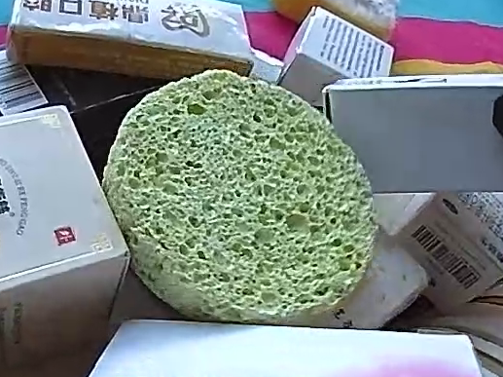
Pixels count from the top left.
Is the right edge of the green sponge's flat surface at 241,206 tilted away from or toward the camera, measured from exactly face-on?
Away
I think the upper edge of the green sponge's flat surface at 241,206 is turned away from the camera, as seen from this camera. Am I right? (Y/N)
Y
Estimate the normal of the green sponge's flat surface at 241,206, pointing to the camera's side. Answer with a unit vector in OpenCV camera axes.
x=0.43, y=-0.49, z=-0.76
